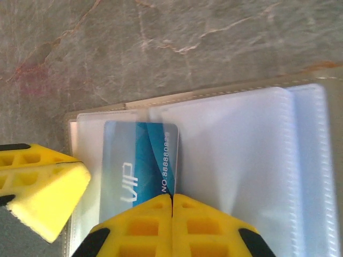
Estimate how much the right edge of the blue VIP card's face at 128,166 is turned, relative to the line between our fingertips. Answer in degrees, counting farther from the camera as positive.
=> -37
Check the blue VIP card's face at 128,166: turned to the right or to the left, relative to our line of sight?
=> To the left.
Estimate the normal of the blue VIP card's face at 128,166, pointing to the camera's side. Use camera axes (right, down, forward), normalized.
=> [-0.61, -0.03, -0.79]
